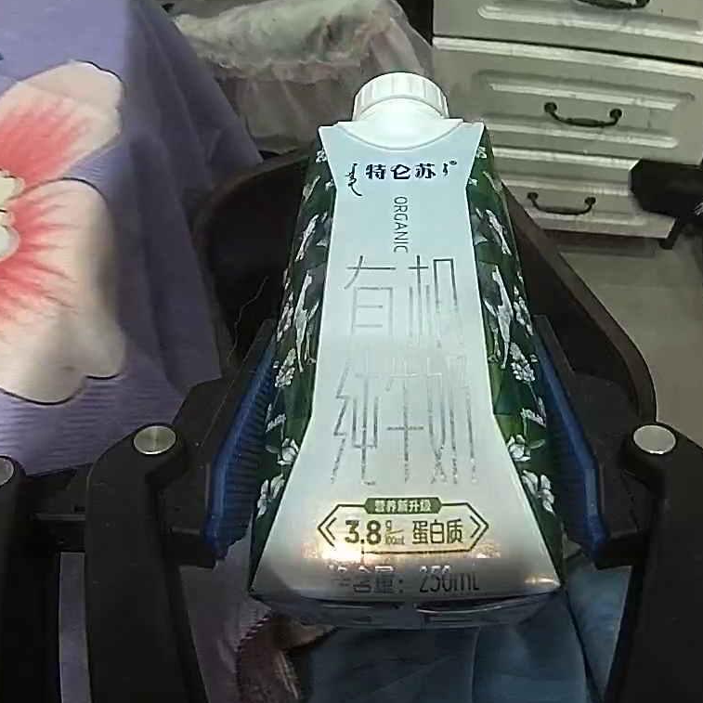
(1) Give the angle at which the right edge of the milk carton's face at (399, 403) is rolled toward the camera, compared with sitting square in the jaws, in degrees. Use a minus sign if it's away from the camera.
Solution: 3
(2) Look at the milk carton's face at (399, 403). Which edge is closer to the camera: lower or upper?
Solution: The lower edge.
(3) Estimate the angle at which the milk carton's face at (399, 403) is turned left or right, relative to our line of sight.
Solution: 3 deg left.
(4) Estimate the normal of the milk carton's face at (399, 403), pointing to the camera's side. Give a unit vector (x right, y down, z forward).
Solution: (-0.11, -0.51, -0.85)
